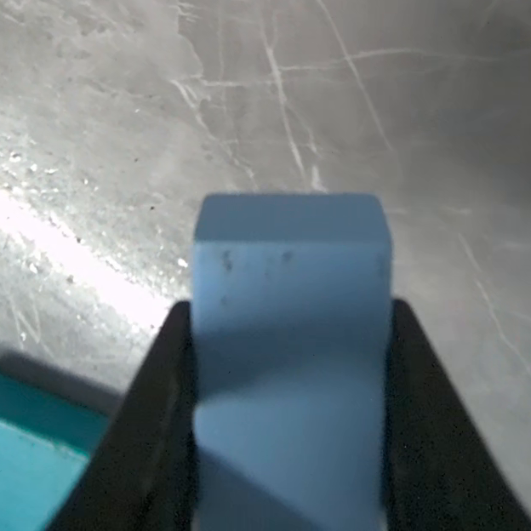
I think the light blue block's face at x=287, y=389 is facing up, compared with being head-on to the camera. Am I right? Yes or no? no
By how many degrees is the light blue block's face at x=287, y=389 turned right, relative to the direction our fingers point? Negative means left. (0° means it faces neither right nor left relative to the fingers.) -1
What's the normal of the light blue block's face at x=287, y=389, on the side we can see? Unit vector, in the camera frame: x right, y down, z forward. x=-0.01, y=0.46, z=-0.89
